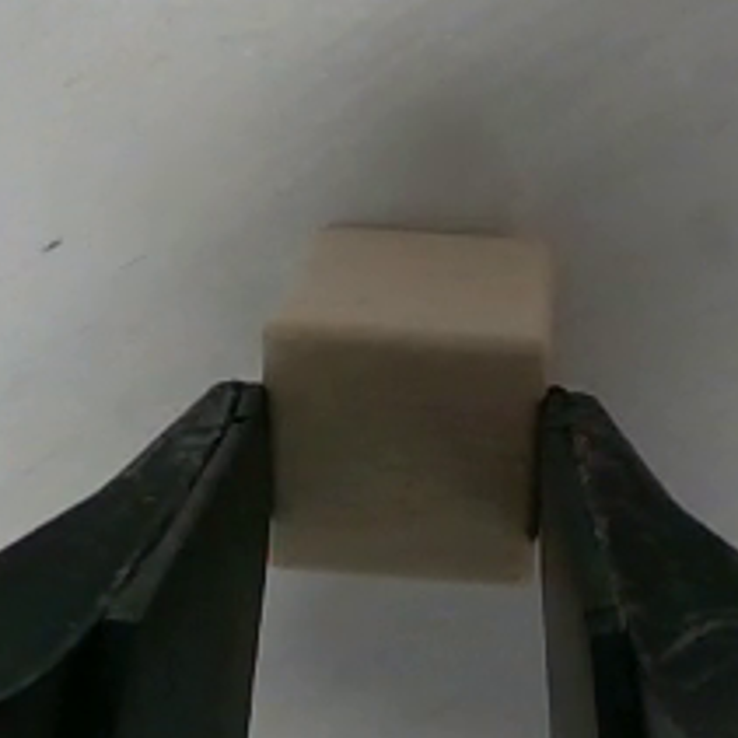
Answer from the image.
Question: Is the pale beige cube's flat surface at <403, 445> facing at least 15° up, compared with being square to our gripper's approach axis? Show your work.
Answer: Normal (right, down, forward): (-0.09, 0.43, -0.90)
Fingers: (0.05, -0.82, 0.57)
Result: yes

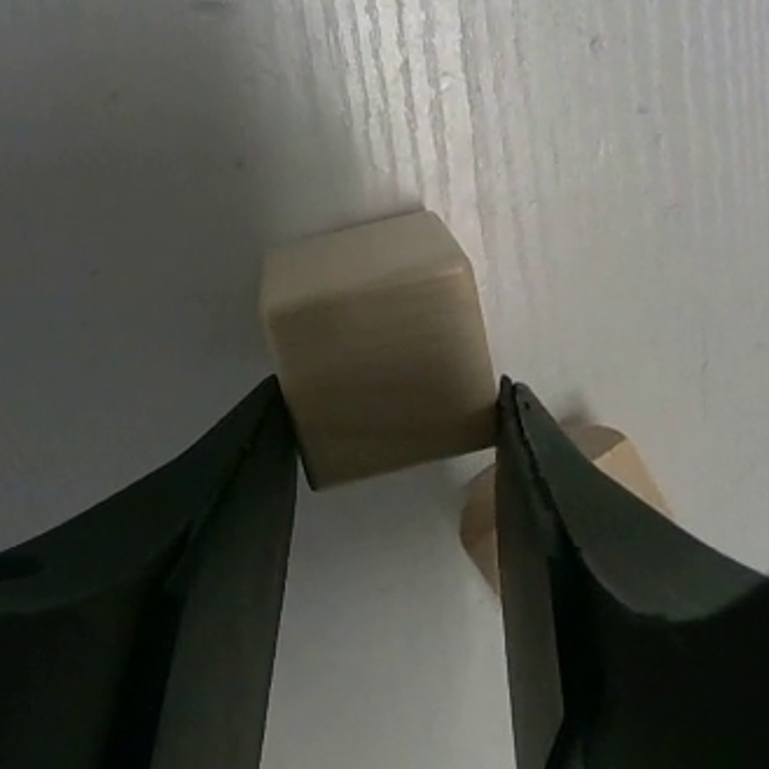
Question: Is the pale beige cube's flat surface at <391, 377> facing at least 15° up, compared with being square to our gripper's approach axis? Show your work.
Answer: Normal (right, down, forward): (0.11, 0.45, -0.89)
Fingers: (0.04, -0.83, 0.56)
Result: yes

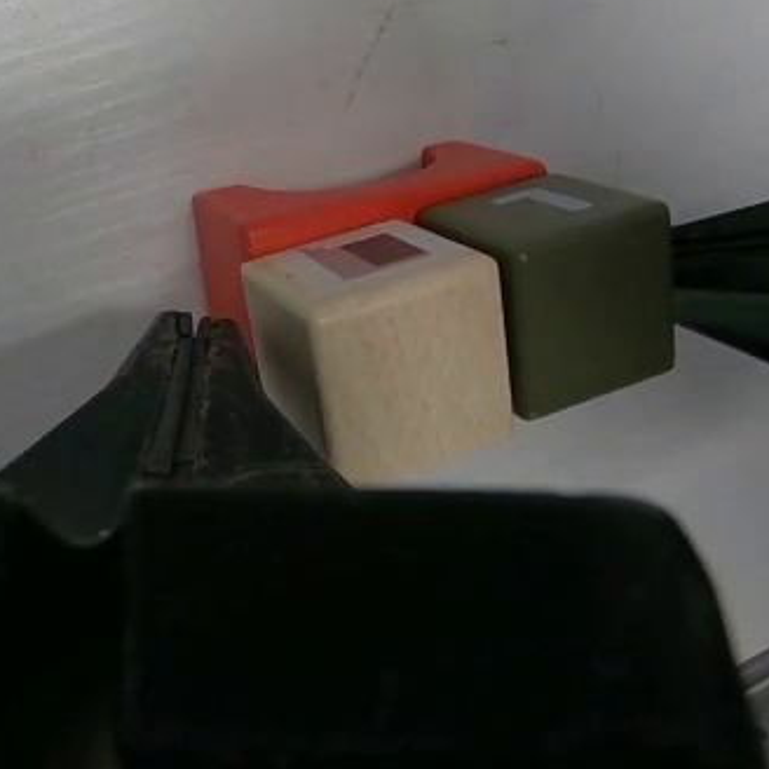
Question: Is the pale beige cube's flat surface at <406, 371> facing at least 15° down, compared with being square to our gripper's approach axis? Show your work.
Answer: Normal (right, down, forward): (0.46, 0.35, -0.82)
Fingers: (-0.09, -0.86, 0.50)
Result: no

